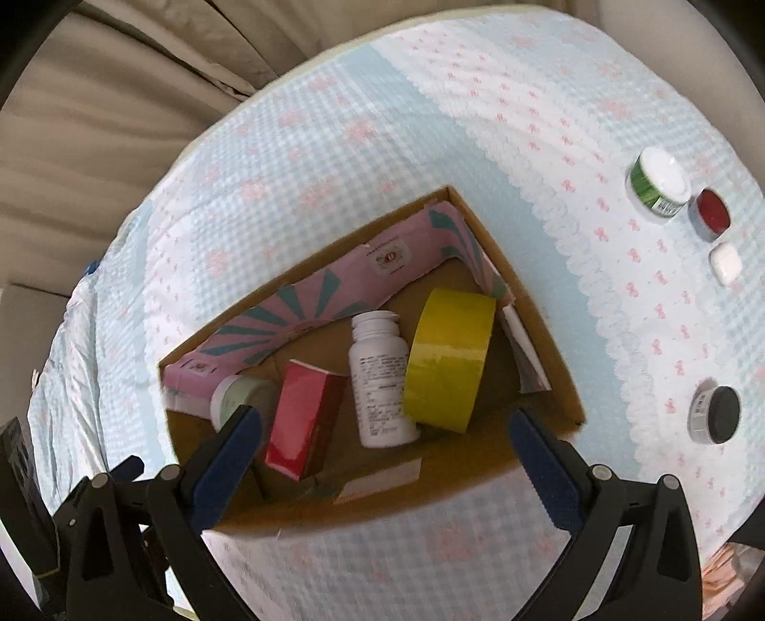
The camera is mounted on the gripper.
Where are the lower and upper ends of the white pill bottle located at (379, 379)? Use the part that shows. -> (386, 448) and (372, 311)
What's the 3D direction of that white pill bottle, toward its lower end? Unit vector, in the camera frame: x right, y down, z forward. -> [0.10, 0.93, -0.35]
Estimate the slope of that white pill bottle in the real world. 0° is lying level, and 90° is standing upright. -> 5°
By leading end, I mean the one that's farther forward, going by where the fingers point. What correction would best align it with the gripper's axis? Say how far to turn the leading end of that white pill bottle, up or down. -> turn it down by 57°
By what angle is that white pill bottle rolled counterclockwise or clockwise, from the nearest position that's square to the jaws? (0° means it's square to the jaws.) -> counterclockwise by 7°
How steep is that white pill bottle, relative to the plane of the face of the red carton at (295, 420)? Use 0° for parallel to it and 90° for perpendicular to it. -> 5°
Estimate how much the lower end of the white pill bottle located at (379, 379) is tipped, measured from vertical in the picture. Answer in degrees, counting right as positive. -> 6
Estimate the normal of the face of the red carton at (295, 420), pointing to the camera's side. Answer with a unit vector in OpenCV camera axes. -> [-0.26, -0.23, -0.94]
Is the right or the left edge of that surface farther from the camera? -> left
